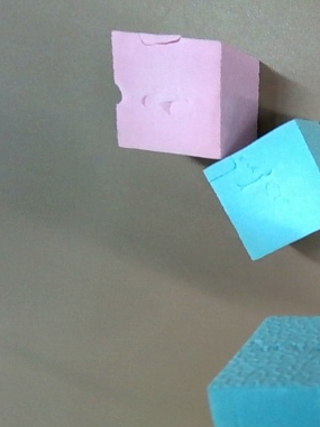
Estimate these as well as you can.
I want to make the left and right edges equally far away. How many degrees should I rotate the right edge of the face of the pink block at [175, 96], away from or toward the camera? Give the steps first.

Normal (right, down, forward): [-0.53, 0.17, -0.83]
Result: Turn it 30 degrees away from the camera.

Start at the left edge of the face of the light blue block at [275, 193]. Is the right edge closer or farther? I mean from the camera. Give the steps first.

Normal (right, down, forward): [-0.53, 0.18, -0.83]
Result: Closer.

